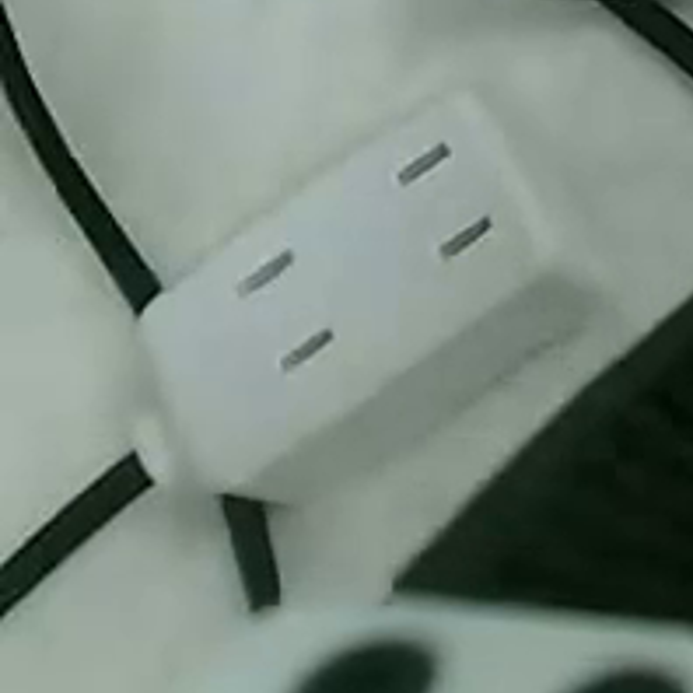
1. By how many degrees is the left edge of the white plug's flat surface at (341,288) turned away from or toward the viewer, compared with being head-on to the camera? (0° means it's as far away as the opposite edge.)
Away by 26°
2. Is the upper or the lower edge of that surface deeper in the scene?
Upper
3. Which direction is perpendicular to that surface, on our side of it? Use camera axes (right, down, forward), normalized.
(-0.42, -0.18, -0.89)
